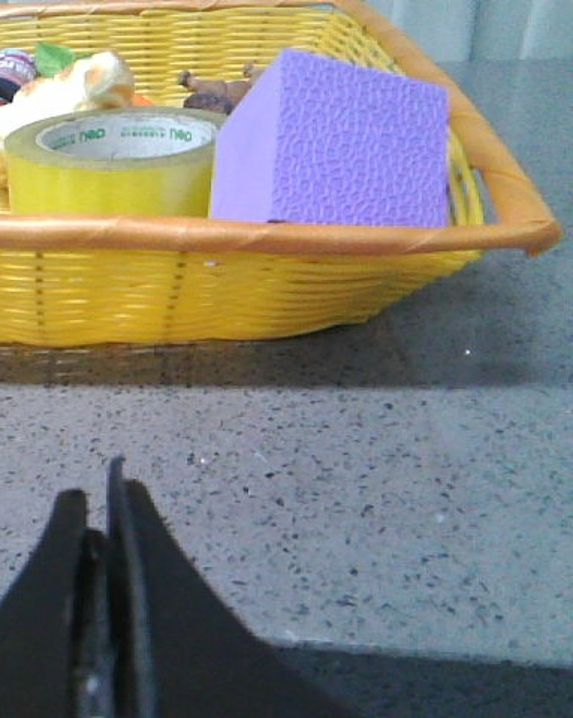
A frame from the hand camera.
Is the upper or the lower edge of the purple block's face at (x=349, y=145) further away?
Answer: Upper
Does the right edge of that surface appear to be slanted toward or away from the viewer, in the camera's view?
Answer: Away
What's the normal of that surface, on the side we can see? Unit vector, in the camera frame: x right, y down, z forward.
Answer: (0.40, -0.14, -0.91)
